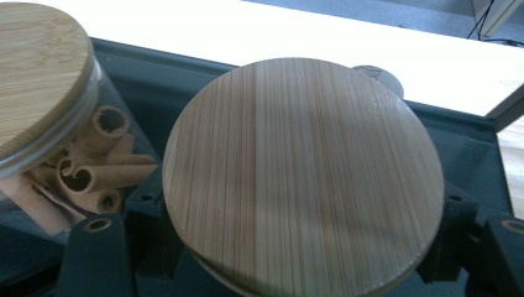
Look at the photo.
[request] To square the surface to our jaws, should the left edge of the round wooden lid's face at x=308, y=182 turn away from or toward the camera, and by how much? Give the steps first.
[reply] Normal (right, down, forward): [-0.02, -0.48, -0.88]
Line between the fingertips: [1.00, 0.01, 0.01]
Result: turn it toward the camera by 2°
